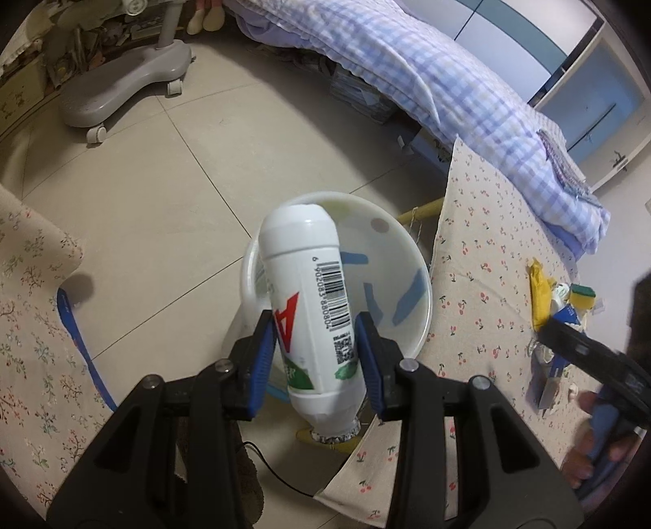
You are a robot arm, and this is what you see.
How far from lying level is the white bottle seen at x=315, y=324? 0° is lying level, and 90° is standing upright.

13 deg

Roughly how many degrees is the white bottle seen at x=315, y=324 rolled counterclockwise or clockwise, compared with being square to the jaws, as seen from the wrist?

counterclockwise by 11 deg

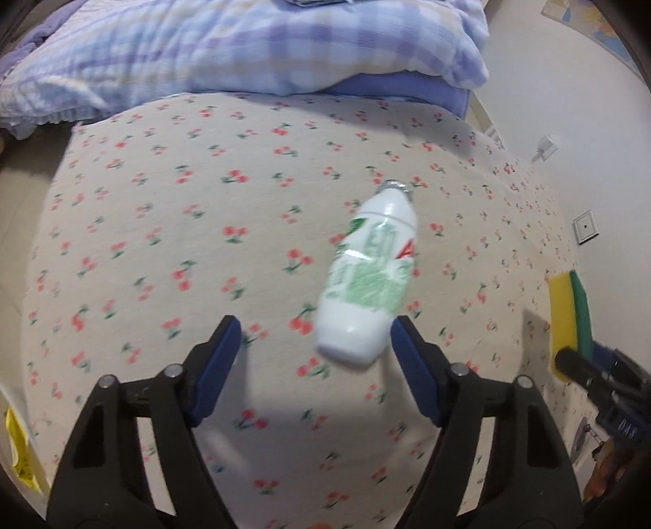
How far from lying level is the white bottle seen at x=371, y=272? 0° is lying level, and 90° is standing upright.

0 deg

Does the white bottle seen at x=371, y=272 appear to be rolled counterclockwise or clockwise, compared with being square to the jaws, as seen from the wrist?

clockwise

